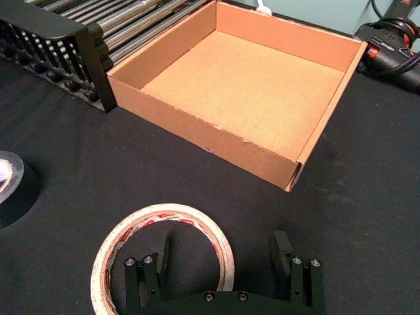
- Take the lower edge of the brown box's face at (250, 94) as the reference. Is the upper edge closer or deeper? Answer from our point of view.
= Deeper.
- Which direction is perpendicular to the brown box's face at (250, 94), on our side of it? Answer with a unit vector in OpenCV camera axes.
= (-0.01, -0.61, -0.80)
